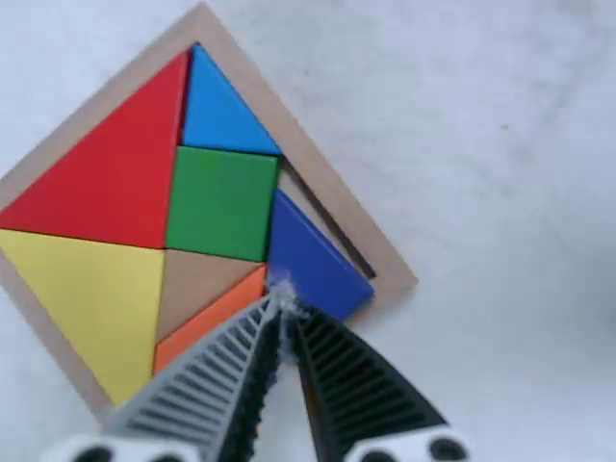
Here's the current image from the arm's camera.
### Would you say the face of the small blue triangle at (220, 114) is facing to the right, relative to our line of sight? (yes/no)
no

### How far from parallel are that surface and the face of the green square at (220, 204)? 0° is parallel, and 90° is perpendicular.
2°

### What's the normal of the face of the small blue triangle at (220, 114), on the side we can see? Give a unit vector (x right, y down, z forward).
(-0.15, 0.01, -0.99)

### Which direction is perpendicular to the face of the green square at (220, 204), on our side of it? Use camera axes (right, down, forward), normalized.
(-0.15, 0.05, -0.99)

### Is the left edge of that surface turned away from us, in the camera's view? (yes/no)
yes

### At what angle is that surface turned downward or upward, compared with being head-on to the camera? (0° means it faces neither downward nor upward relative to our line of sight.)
0°

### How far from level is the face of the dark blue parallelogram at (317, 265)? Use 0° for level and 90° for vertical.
1°

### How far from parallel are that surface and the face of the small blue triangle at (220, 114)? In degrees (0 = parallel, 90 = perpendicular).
1°

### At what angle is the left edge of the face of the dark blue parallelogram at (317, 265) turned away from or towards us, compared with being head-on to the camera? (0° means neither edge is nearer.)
8° away from us

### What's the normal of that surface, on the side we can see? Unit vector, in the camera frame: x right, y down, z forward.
(-0.16, 0.02, -0.99)

